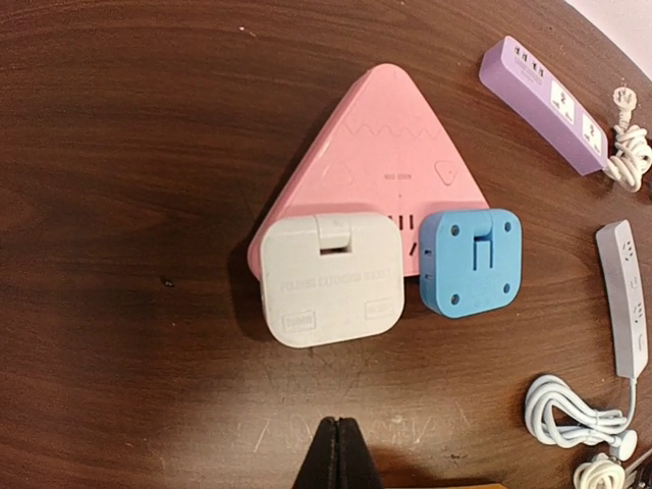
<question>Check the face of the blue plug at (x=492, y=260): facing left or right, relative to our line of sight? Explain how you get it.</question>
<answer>Normal (right, down, forward): (0.29, 0.06, -0.95)
Result: right</answer>
